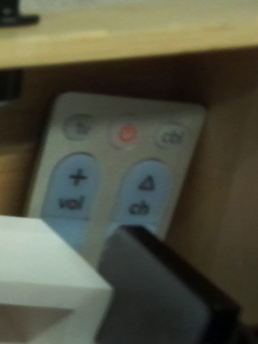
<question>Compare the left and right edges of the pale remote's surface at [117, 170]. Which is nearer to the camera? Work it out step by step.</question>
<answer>Normal (right, down, forward): [0.50, 0.23, -0.83]
Result: left</answer>
